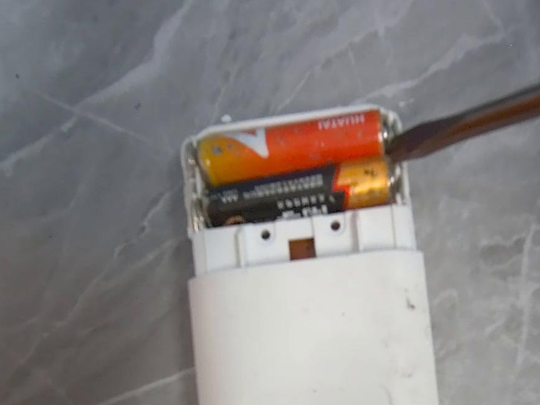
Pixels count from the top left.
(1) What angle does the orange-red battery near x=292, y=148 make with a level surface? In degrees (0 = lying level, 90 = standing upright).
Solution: 3 degrees.
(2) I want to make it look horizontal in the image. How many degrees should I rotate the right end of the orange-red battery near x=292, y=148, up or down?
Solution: Turn it 10 degrees down.
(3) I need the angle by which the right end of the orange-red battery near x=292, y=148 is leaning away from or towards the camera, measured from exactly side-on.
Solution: 6 degrees towards.
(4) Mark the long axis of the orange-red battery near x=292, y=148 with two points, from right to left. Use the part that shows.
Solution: x=384, y=132 and x=200, y=165
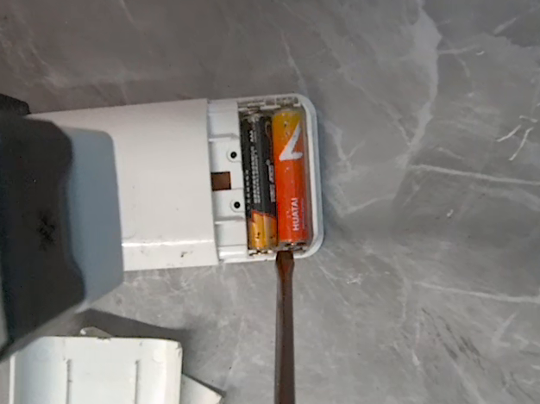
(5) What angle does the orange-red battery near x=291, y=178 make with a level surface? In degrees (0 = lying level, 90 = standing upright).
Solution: 3 degrees.
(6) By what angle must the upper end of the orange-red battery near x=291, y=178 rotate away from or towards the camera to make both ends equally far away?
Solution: Turn it 5 degrees towards the camera.
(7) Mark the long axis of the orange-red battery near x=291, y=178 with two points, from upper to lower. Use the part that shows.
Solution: x=286, y=108 and x=296, y=247
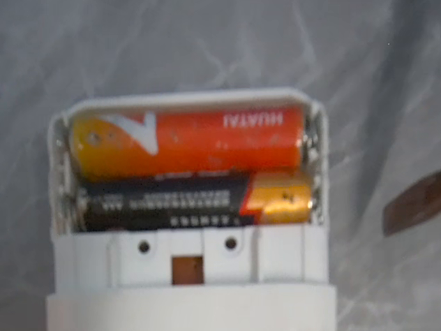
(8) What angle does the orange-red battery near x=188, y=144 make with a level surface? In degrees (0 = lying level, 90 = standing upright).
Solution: 11 degrees.
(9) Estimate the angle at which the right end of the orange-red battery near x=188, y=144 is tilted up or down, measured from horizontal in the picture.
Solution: 2 degrees up.
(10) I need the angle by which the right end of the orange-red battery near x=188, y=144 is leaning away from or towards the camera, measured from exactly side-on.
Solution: 3 degrees towards.
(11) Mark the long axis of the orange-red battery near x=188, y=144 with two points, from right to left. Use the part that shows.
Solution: x=305, y=140 and x=71, y=147
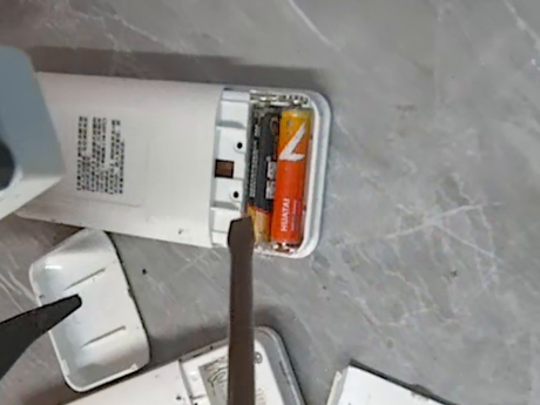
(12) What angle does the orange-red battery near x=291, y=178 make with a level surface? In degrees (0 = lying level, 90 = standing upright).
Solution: 1 degree.
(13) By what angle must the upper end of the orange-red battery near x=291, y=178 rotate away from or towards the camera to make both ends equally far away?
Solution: Turn it 2 degrees away from the camera.
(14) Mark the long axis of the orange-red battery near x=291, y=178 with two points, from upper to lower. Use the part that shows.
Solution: x=296, y=107 and x=286, y=248
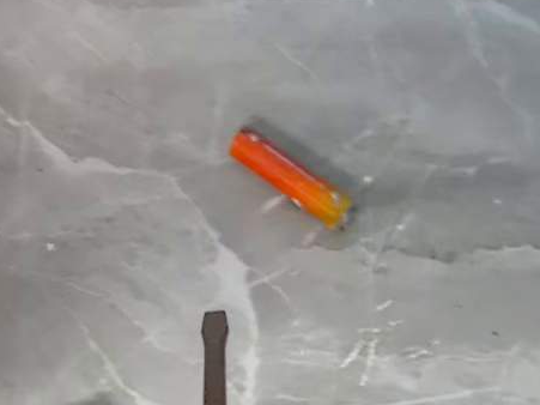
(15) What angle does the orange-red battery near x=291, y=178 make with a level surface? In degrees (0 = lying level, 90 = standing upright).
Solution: 1 degree.
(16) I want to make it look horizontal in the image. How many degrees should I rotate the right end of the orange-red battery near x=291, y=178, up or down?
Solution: Turn it 36 degrees up.
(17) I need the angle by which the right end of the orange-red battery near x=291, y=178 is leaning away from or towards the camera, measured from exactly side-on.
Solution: 18 degrees towards.
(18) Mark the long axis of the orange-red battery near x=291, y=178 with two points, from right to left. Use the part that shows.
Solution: x=347, y=219 and x=234, y=137
